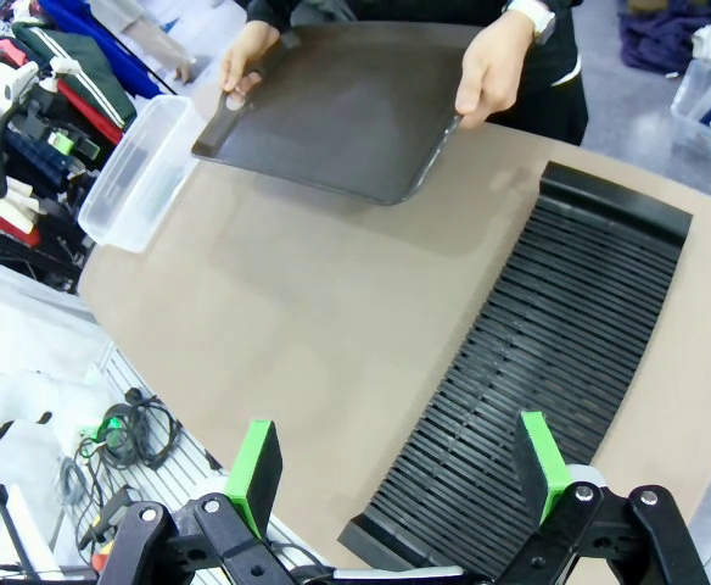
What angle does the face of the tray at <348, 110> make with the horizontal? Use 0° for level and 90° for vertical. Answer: 3 deg
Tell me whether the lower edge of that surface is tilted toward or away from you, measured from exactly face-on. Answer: Toward
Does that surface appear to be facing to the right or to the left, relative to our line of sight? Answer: Left
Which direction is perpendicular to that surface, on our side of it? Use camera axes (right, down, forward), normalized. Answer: [-0.47, -0.29, -0.83]
